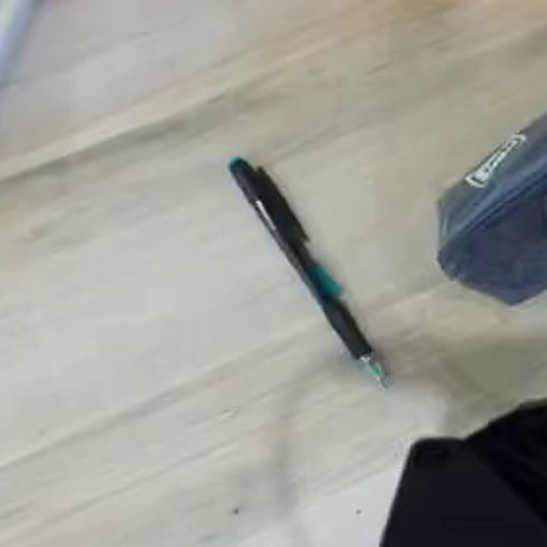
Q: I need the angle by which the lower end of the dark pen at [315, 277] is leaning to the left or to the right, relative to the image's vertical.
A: Right by 32°.
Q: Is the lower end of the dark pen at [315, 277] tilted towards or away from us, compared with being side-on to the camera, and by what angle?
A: Towards by 13°.
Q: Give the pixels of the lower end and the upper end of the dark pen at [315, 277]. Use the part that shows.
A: [384, 386] and [239, 156]
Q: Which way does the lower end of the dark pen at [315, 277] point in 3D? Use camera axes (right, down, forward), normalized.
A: [0.48, 0.85, -0.24]
